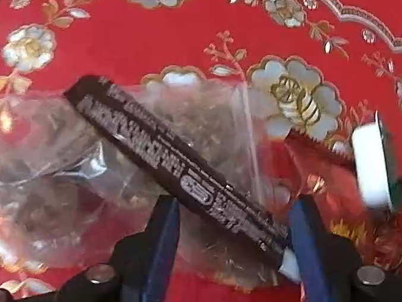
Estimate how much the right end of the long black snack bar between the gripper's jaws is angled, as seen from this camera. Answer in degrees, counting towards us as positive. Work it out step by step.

Ends: right (290, 254); left (74, 81)
Axis, left to right (right, down, forward): x=0.78, y=0.62, z=0.05
Result: -3

